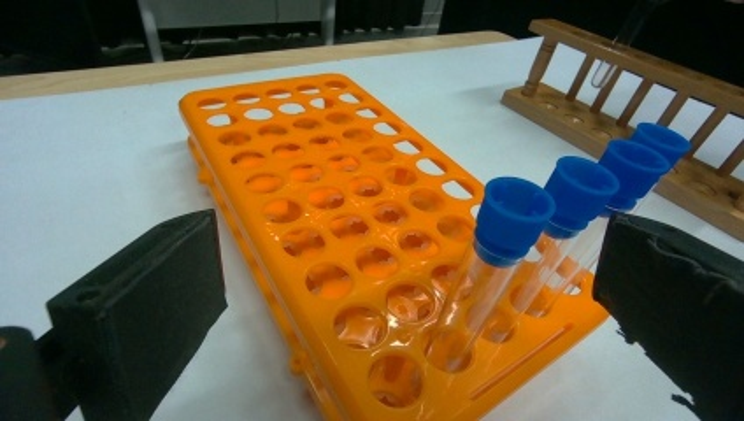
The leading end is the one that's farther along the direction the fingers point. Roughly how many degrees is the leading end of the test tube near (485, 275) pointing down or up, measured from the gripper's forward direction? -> 64° down
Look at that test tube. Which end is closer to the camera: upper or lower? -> upper
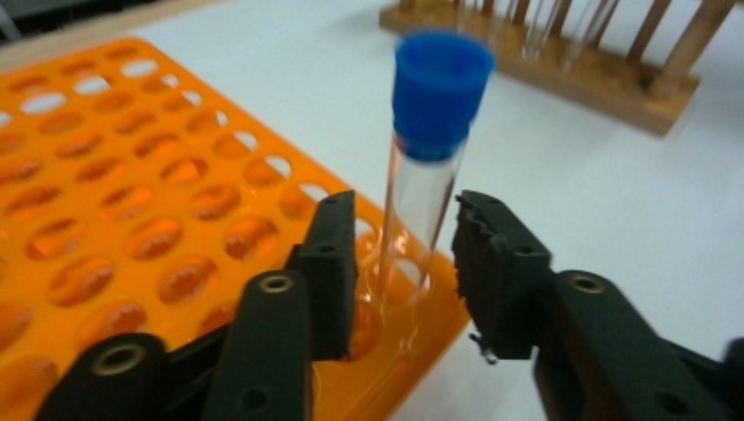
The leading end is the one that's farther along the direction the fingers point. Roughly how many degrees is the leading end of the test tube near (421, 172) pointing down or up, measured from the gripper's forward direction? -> 58° down
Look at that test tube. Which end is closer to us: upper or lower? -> upper
